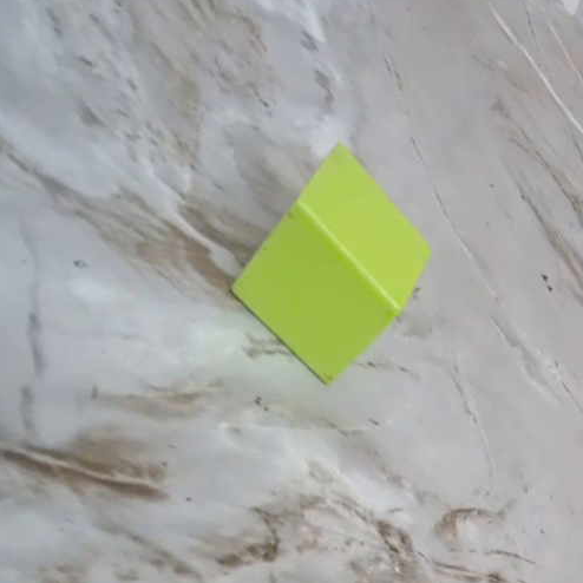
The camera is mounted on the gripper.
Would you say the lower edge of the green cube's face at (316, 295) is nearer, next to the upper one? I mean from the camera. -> No.
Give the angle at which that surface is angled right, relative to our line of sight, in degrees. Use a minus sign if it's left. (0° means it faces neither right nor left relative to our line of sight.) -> -24
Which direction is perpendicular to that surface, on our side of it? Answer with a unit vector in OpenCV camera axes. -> x=-0.37, y=0.47, z=-0.80
